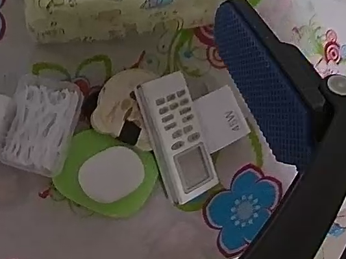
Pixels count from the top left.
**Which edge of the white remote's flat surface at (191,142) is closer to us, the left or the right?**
the left edge

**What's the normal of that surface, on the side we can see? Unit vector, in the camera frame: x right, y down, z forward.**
(0.57, -0.09, -0.82)

